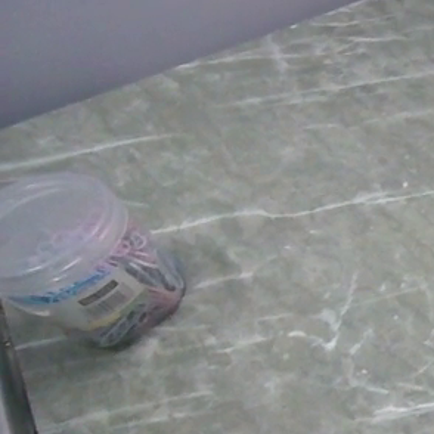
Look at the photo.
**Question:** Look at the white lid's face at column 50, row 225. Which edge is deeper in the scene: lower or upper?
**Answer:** upper

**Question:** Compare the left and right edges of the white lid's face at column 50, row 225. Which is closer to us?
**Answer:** right

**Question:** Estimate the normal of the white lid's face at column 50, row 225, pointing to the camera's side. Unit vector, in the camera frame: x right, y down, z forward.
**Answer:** (-0.41, -0.63, -0.65)

